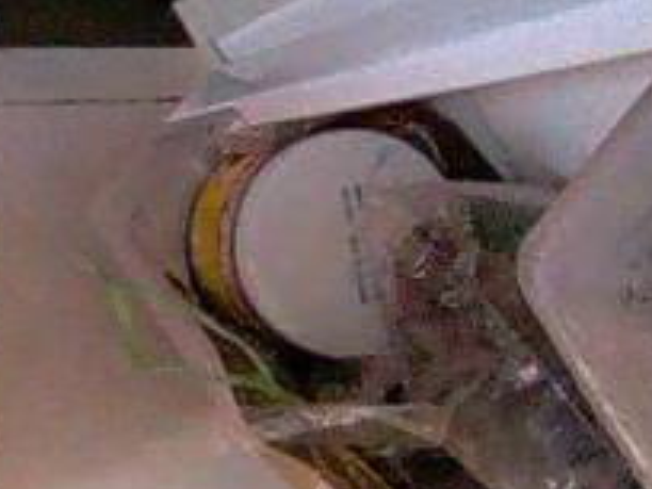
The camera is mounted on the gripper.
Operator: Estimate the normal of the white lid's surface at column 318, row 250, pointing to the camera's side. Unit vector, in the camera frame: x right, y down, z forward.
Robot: [-0.16, 0.03, -0.99]
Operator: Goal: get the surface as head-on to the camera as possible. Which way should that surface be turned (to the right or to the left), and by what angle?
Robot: Turn it 9° to the right
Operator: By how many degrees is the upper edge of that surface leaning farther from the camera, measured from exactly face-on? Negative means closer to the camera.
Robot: -2
